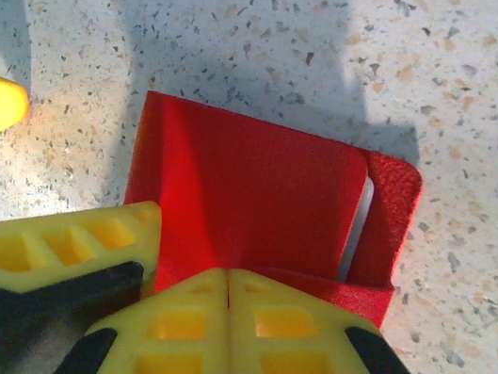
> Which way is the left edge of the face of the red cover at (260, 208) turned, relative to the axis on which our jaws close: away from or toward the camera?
Away
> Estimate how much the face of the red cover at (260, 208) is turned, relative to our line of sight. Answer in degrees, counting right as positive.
-18
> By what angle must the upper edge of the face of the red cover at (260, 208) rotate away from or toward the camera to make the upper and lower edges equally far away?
Turn it away from the camera by 6°
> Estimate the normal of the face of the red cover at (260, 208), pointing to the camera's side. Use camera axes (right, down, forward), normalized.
[-0.34, 0.05, -0.94]
